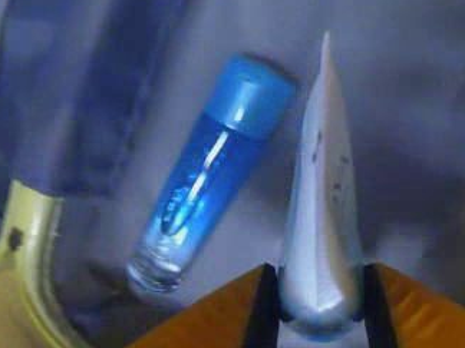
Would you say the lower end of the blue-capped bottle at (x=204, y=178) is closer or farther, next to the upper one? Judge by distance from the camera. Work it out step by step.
Ends: lower (x=143, y=295); upper (x=268, y=62)
Axis, upper to lower (right, down, forward): (-0.43, 0.87, 0.25)
Result: Farther.
